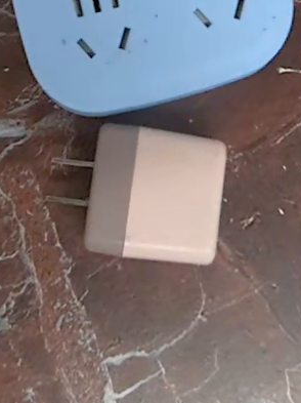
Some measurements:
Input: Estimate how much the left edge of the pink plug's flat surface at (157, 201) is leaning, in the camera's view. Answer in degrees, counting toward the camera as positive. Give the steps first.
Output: Normal (right, down, forward): [0.07, 0.08, -0.99]
Result: 5
